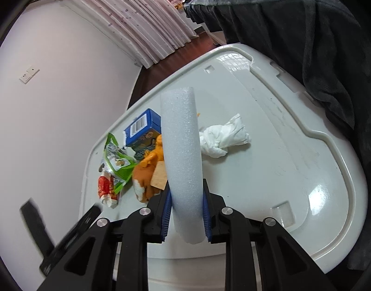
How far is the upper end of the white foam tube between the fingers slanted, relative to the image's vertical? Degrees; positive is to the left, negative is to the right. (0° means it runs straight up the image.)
4
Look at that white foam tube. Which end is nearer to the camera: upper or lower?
the upper end
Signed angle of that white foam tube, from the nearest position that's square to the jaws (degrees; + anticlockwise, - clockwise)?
4
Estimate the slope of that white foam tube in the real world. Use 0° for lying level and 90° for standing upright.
33 deg
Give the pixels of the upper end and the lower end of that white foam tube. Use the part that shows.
179,87 and 190,244
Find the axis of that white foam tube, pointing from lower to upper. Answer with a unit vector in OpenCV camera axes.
x=-0.07, y=-0.99, z=-0.09
